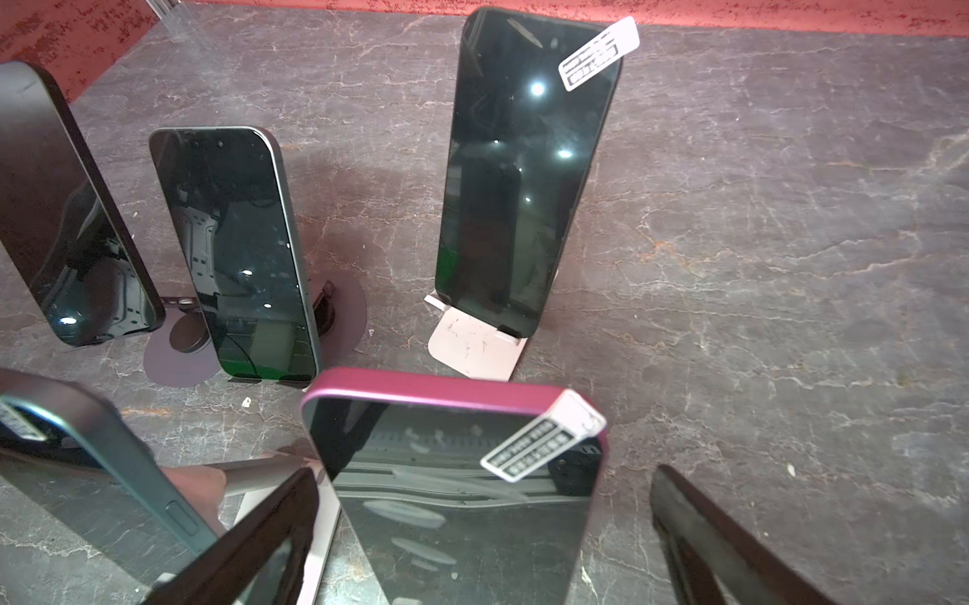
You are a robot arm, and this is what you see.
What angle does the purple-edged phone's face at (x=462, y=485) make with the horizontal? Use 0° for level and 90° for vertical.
60 deg
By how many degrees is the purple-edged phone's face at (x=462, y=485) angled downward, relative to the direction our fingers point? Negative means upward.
7
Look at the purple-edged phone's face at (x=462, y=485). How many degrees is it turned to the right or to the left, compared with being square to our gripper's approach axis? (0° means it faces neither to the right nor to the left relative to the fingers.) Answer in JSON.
{"direction": "left", "degrees": 7}
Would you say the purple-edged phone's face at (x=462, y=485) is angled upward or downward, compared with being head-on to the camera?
Down
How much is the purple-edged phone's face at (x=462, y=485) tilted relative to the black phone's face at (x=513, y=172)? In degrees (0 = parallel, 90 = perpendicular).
19 deg
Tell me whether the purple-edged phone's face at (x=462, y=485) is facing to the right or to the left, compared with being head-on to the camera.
Left
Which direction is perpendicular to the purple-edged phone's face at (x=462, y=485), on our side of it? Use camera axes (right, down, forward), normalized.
(-0.12, 0.56, -0.82)
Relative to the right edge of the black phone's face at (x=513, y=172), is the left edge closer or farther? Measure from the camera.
Farther
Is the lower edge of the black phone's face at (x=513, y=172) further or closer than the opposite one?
Further
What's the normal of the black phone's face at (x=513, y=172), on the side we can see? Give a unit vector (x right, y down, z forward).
(-0.43, 0.45, -0.78)
